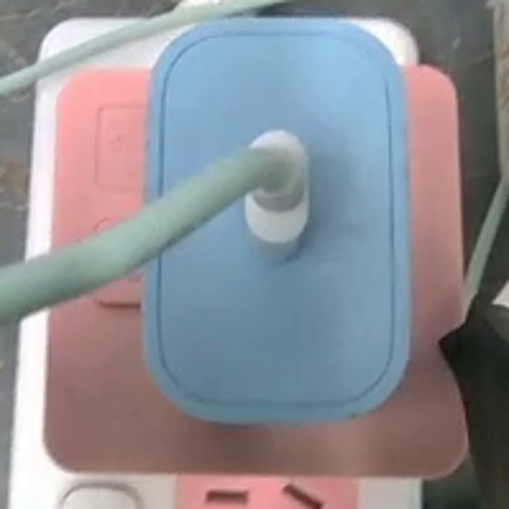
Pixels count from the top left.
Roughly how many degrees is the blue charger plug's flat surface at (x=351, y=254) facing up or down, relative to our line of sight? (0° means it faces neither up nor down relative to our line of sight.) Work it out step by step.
Normal (right, down, forward): (0.01, -0.12, -0.99)
Result: Up by 7 degrees.

